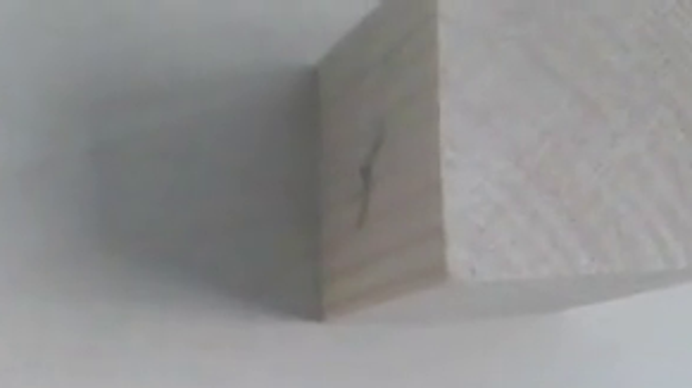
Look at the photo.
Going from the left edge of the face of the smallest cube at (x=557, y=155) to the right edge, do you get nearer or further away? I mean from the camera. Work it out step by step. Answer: Normal (right, down, forward): [0.34, -0.22, -0.91]
Result: Further away
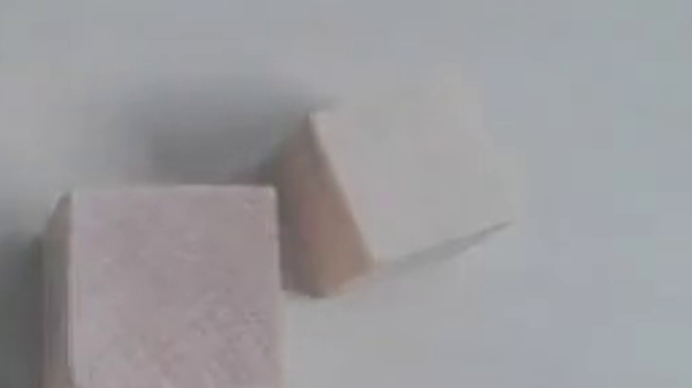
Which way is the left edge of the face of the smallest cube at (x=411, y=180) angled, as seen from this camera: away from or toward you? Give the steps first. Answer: Normal (right, down, forward): [0.31, -0.27, -0.91]
Result: Toward me
